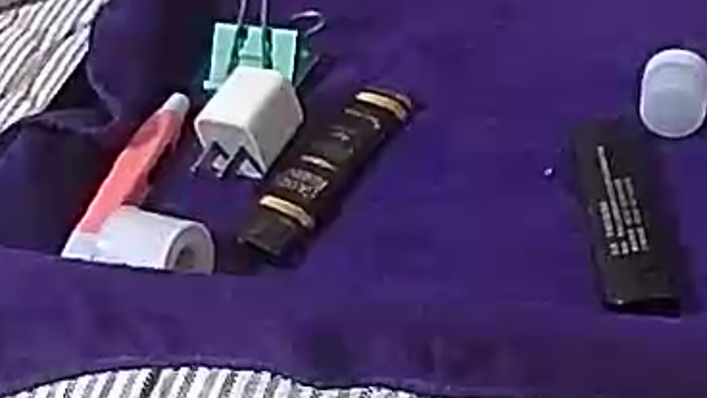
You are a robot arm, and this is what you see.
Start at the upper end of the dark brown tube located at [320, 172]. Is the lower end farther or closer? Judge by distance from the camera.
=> Closer
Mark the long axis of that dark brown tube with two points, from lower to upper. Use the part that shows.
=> [247, 260] and [396, 85]
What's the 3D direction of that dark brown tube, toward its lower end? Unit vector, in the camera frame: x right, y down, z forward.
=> [-0.57, 0.67, -0.47]
